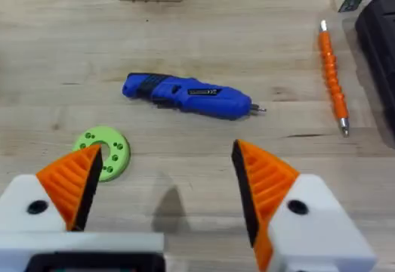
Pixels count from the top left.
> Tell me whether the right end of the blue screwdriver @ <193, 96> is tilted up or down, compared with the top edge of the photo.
Down.
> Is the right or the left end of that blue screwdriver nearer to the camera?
Right.
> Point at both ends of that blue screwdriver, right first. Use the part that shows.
<265, 110> and <124, 82>
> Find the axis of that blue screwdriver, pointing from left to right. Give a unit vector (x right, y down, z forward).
[0.97, 0.23, -0.12]
